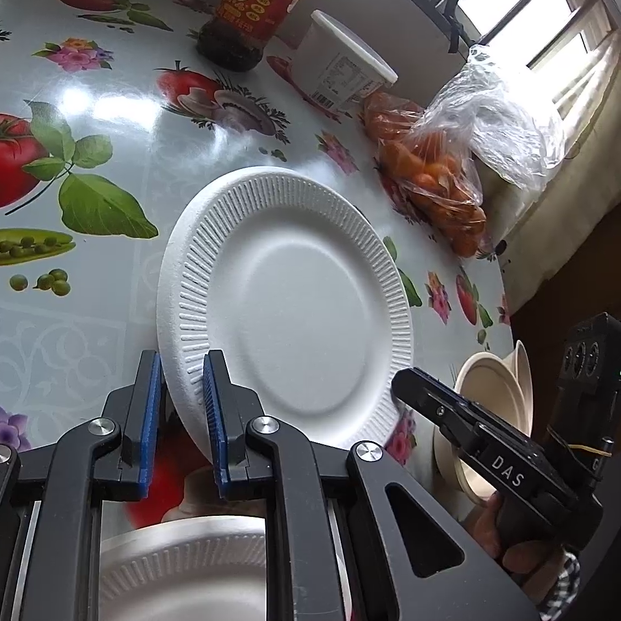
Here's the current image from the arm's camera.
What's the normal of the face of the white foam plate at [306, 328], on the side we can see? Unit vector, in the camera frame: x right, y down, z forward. x=0.68, y=-0.26, z=-0.69
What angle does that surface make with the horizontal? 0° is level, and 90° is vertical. 4 deg
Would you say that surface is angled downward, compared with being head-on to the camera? no
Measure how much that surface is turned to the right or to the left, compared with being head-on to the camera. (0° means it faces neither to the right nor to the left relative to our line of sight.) 44 deg to the right
